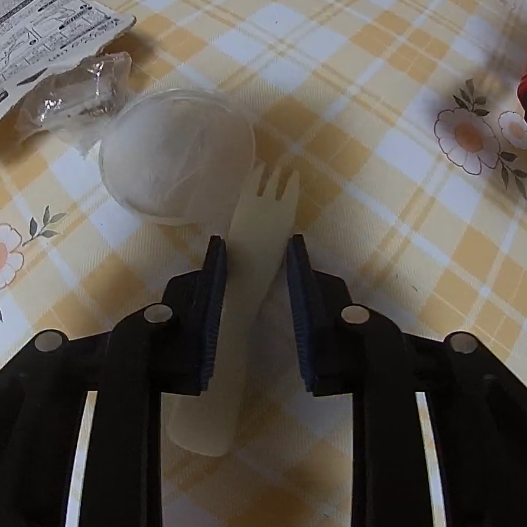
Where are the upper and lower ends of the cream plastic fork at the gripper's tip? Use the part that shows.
(275, 166) and (202, 454)
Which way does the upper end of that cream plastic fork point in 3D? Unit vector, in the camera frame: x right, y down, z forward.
x=0.22, y=-0.95, z=0.24
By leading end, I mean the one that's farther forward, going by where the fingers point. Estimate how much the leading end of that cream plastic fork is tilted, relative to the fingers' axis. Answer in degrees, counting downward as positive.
-43
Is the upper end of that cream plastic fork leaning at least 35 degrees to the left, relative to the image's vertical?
nope
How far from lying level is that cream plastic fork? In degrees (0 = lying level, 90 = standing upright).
1 degree
